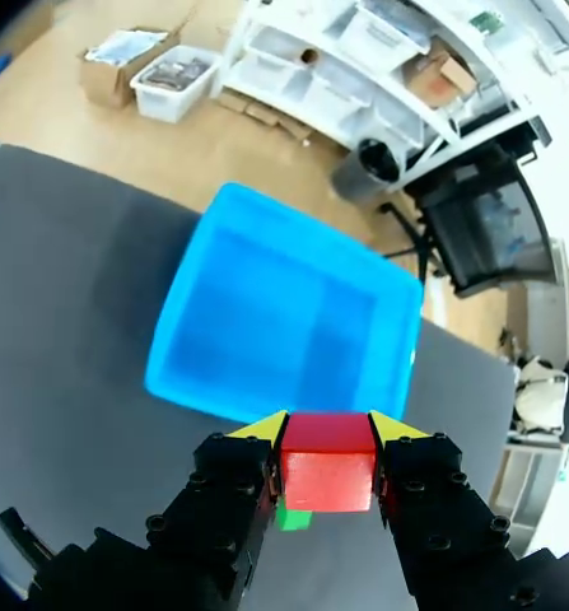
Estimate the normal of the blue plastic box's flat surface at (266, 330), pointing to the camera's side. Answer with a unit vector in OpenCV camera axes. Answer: x=0.37, y=-0.11, z=-0.92
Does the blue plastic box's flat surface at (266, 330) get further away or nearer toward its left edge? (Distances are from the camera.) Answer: Nearer.
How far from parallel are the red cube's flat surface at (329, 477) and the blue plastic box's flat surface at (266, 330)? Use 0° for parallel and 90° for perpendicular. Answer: 32 degrees.
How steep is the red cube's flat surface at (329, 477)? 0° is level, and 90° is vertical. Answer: 33 degrees.
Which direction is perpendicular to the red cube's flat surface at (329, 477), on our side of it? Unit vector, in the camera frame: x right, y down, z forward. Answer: x=-0.17, y=-0.01, z=-0.98
